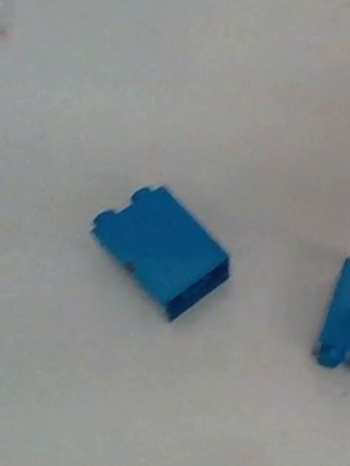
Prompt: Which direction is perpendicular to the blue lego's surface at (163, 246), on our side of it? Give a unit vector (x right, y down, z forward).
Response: x=-0.05, y=-0.34, z=-0.94

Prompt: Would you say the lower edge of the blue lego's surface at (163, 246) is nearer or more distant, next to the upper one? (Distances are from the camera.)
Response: nearer

